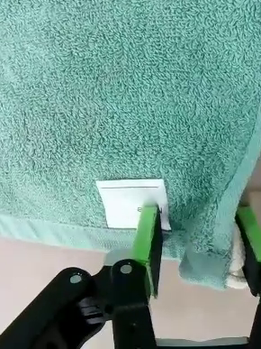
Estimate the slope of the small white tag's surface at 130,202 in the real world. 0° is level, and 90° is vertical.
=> 2 deg
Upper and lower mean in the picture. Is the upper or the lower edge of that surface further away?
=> The lower edge
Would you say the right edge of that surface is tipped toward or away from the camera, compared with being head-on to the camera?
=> Toward the camera
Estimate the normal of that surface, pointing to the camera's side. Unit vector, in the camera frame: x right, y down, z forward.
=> (-0.31, 0.45, -0.84)
